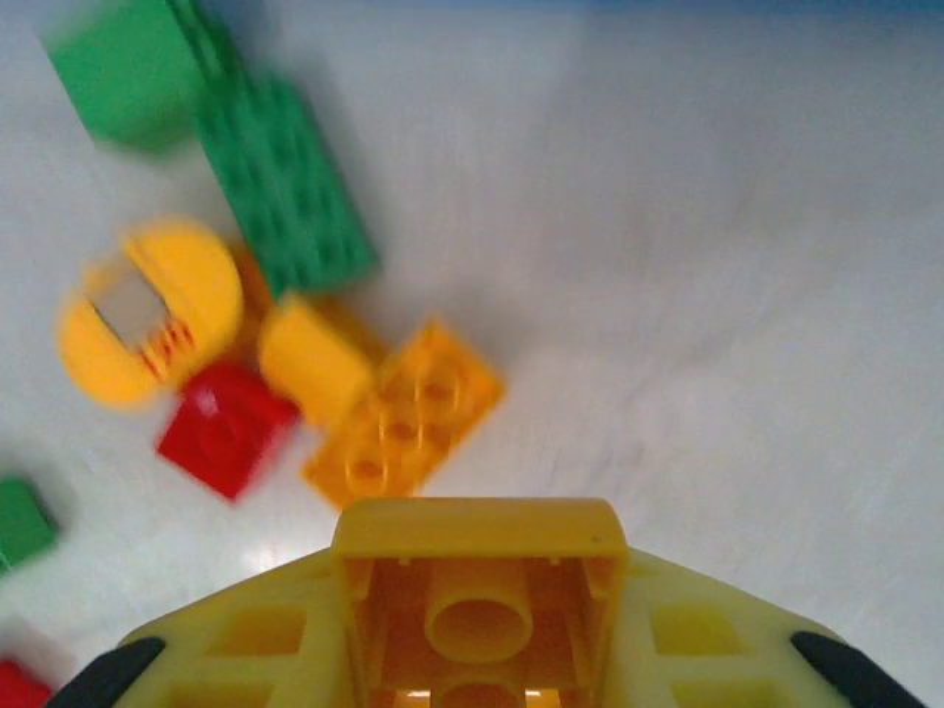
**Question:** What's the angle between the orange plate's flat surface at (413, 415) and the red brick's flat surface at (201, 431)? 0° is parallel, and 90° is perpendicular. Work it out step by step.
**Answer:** Normal (right, down, forward): x=-0.14, y=0.09, z=-0.99
Other normal: x=-0.05, y=0.18, z=-0.98
Result: 7 degrees

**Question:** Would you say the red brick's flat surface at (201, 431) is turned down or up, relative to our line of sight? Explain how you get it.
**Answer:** Normal (right, down, forward): x=-0.05, y=0.18, z=-0.98
Result: Down

